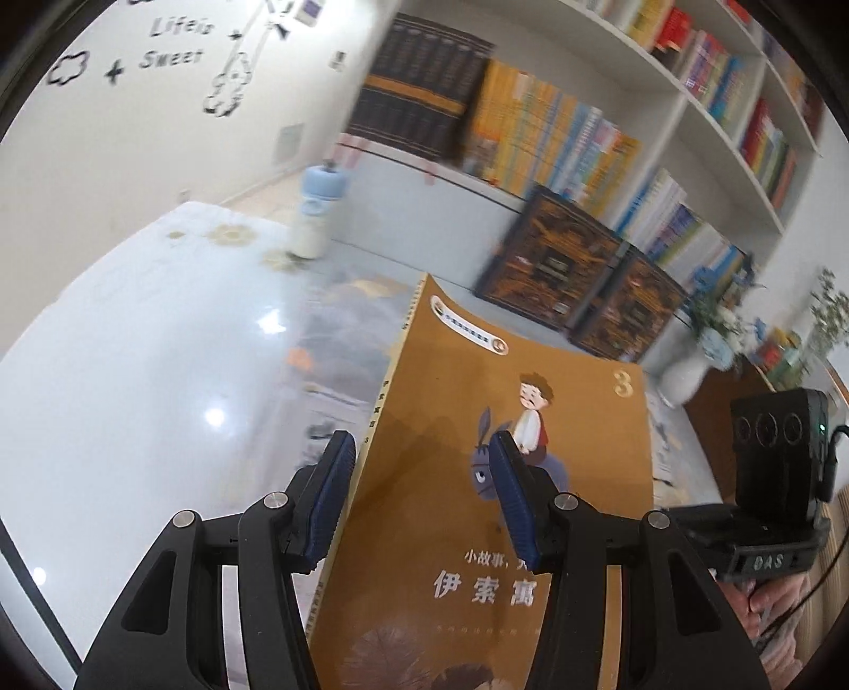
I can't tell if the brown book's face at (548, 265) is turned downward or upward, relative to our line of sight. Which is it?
Downward.
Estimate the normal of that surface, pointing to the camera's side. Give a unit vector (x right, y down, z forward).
x=-0.05, y=0.65, z=-0.76
